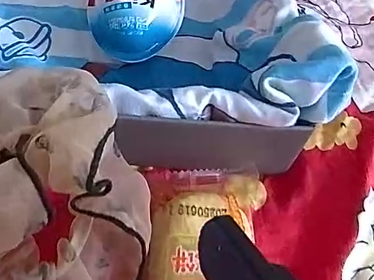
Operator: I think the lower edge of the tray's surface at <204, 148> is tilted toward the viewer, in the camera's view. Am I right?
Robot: no
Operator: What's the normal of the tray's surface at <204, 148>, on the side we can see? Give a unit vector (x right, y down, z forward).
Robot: x=0.05, y=0.79, z=-0.61
